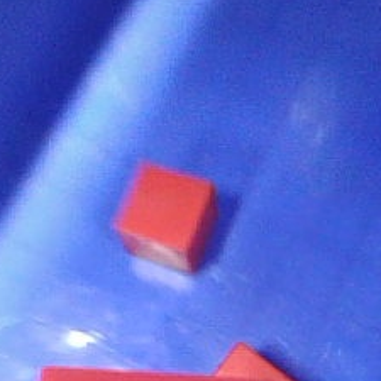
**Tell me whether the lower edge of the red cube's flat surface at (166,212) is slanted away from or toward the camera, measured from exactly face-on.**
Toward the camera

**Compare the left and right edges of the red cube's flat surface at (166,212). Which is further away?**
The left edge

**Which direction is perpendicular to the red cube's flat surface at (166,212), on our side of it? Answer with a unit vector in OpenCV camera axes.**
[-0.14, -0.42, -0.90]

